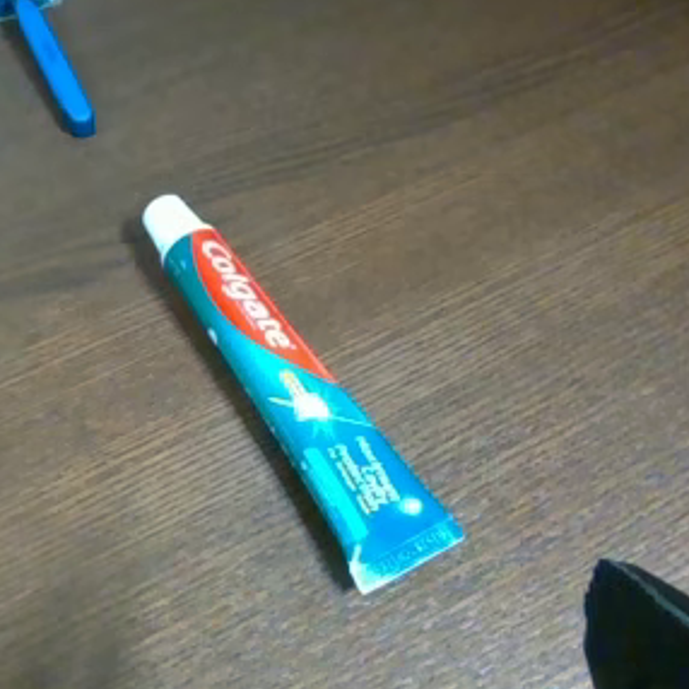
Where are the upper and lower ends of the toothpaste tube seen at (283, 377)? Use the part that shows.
(151, 202) and (425, 564)

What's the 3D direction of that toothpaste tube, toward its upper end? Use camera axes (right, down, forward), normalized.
(-0.59, -0.73, 0.35)

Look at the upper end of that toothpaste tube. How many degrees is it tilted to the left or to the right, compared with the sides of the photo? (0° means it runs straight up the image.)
37 degrees to the left

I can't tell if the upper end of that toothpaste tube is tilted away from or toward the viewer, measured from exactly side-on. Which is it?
away from the viewer

